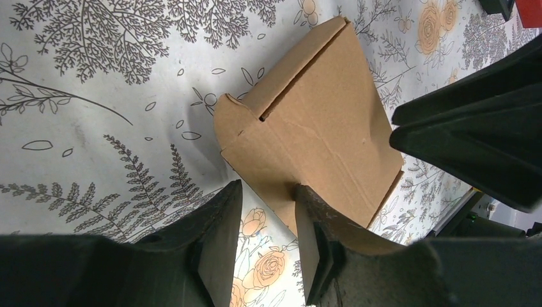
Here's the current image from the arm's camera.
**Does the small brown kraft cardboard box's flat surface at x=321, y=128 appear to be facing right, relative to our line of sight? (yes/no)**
yes

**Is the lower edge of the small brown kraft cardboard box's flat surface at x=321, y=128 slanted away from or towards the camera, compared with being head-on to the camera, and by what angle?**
8° away from the camera

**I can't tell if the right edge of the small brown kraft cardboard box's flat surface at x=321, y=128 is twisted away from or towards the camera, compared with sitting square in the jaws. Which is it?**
away from the camera

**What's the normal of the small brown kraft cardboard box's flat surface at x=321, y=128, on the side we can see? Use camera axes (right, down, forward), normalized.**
[0.62, 0.15, -0.77]

